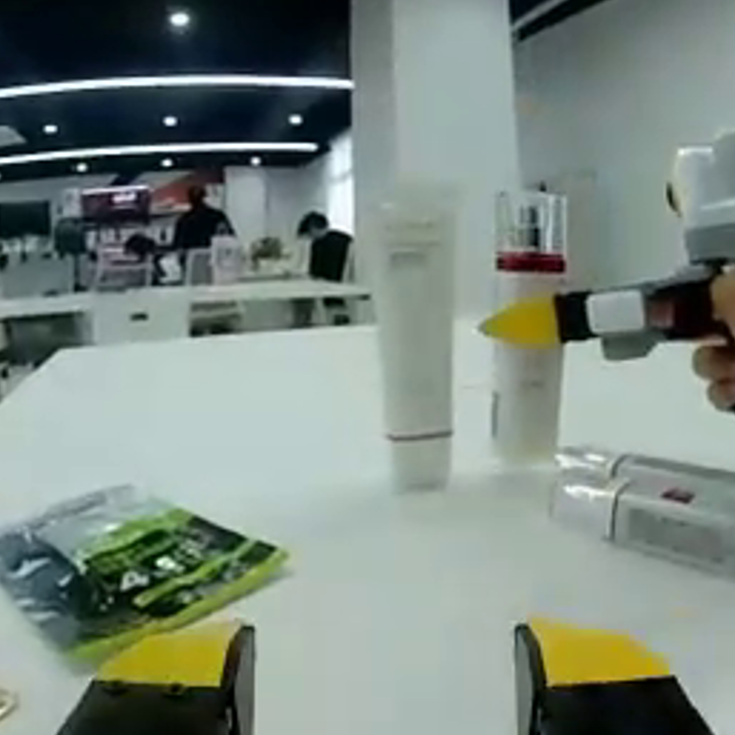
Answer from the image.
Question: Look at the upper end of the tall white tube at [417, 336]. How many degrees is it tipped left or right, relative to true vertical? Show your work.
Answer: Ends: upper [414, 184]; lower [418, 487]
Axis, lower to upper (right, down, forward): [-0.02, -0.99, -0.17]
Up: [-0.03, -0.98, -0.19]
Result: 0 degrees.

